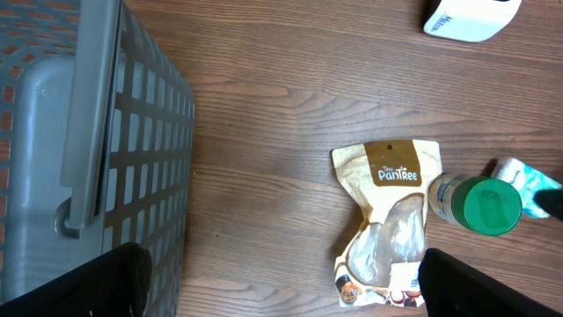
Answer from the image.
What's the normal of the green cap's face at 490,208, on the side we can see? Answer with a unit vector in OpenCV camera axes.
(-0.02, 0.01, -1.00)
